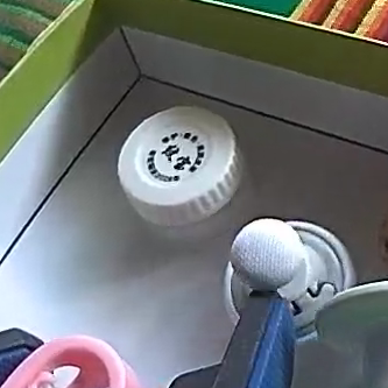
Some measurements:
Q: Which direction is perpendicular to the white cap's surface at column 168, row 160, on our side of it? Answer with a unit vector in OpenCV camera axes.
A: [-0.29, -0.52, -0.80]
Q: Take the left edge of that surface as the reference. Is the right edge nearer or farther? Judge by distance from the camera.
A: nearer
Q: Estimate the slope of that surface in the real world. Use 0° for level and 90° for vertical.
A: 2°
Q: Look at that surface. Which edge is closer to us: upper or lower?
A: lower
